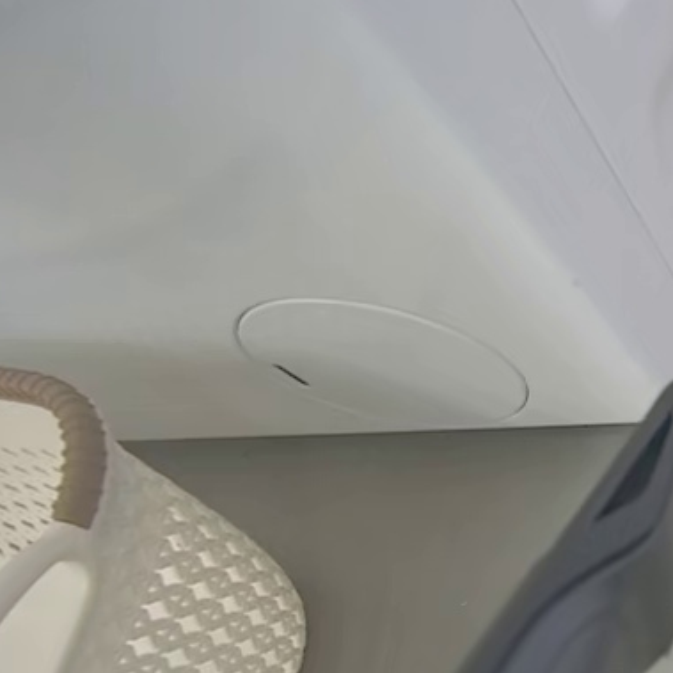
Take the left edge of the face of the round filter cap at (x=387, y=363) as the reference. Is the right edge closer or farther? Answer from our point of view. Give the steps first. Normal (right, down, forward): (-0.32, 0.87, -0.38)
Result: Closer.
